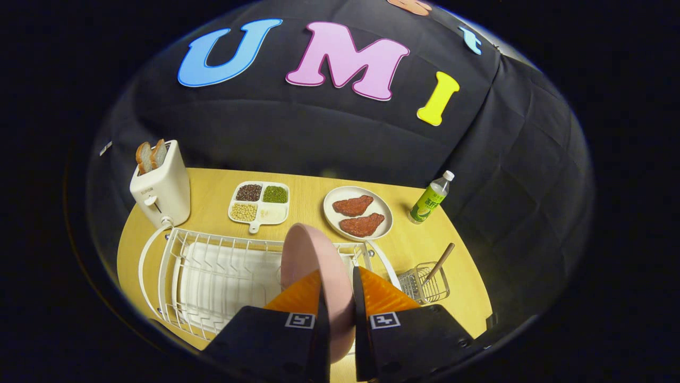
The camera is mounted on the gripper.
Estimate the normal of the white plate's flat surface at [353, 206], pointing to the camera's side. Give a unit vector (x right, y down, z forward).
[0.21, -0.73, -0.65]
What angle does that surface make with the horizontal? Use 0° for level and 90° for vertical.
2°
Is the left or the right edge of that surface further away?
the right edge
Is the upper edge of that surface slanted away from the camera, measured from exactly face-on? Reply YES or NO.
YES
